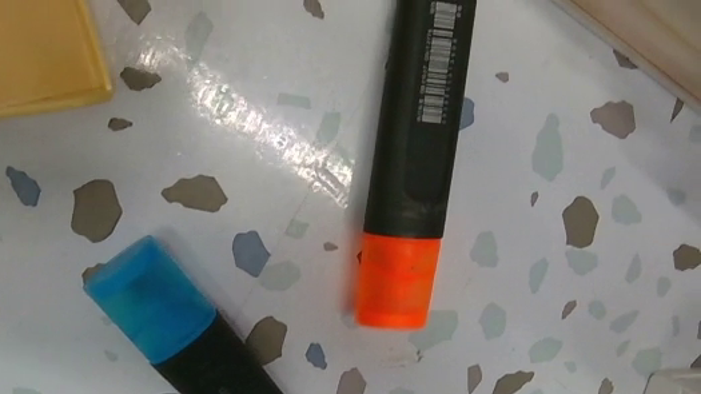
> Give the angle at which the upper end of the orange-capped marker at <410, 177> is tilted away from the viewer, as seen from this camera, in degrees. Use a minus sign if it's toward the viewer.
-2
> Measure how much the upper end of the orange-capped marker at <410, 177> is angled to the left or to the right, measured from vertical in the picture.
6 deg right.
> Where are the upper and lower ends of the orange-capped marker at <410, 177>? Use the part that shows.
<429, 0> and <394, 329>
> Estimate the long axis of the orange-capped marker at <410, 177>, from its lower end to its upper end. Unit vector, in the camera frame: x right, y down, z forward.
(0.06, -1.00, -0.07)
